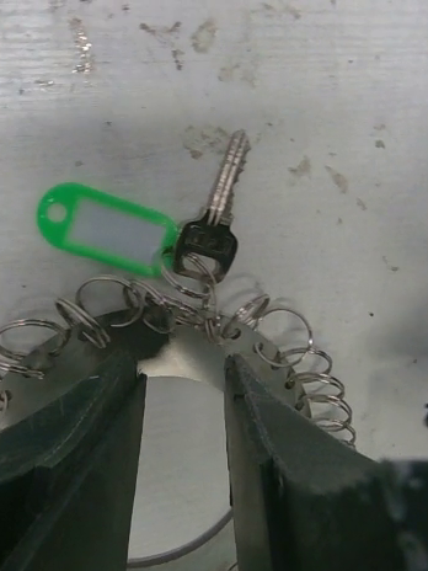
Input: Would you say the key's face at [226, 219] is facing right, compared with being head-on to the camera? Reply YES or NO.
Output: YES
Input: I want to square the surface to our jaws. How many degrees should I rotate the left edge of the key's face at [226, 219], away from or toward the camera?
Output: turn it 19 degrees away from the camera
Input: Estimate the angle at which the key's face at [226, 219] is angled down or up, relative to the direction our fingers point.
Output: 36 degrees up
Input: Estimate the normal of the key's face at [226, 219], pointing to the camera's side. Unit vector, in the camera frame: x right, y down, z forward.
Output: [0.34, 0.22, -0.91]
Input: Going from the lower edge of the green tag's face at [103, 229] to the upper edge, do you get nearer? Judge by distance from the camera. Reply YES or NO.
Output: YES
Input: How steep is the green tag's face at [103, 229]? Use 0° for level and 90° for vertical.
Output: 0 degrees
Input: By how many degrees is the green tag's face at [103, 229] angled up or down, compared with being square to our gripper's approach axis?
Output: 33 degrees up
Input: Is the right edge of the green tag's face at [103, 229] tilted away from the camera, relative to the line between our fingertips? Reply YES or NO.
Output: YES
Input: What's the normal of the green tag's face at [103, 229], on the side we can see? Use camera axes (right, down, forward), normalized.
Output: [0.31, 0.27, -0.91]
